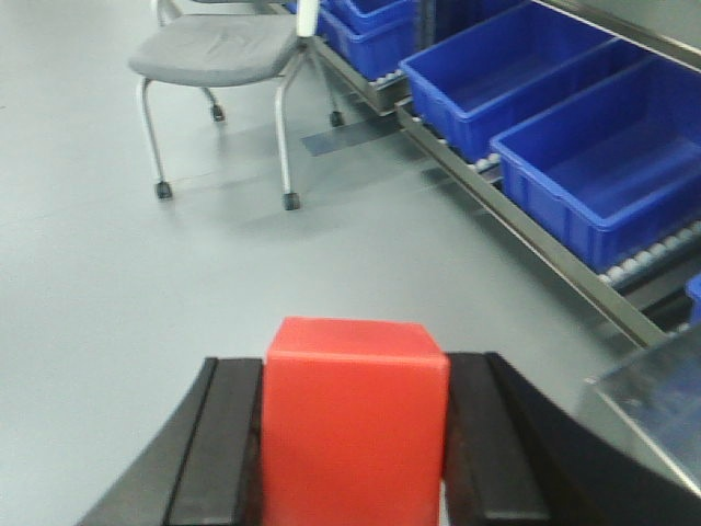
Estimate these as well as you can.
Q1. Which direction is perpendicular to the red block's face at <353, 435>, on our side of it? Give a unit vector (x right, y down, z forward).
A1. (0.03, 0.24, -0.97)

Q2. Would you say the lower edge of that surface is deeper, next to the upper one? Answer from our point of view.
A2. Yes.

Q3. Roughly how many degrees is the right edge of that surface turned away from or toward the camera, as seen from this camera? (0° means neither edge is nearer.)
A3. Away from the camera by 2°.

